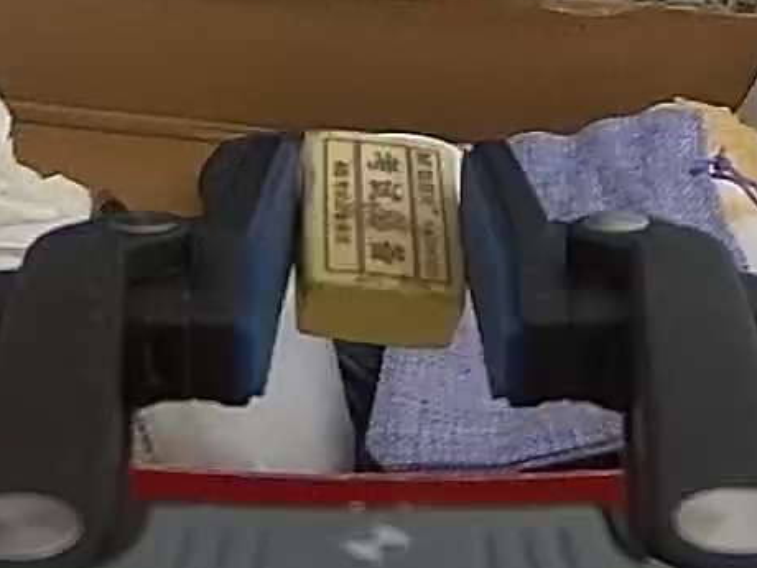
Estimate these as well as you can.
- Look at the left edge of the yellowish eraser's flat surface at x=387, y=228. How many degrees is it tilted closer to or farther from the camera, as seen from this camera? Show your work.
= Normal (right, down, forward): [0.07, -0.52, -0.85]
Result: closer by 6°
